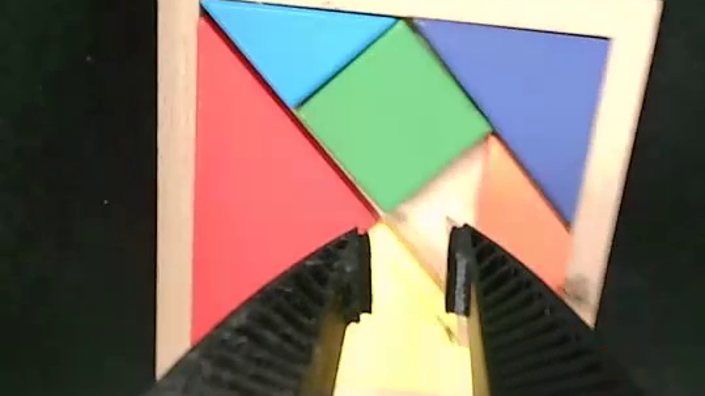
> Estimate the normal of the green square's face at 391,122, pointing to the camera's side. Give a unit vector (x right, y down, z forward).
(-0.12, 0.23, -0.97)
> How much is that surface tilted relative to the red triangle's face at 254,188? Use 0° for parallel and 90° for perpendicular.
2 degrees
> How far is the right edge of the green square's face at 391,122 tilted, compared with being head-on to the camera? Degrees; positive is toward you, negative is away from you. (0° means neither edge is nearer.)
3
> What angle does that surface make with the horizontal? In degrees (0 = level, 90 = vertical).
2 degrees
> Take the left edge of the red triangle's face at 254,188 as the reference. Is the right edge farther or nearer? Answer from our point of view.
Nearer
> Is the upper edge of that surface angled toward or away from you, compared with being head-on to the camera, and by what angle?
Toward by 14 degrees
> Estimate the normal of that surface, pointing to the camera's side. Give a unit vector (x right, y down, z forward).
(-0.11, 0.25, -0.96)
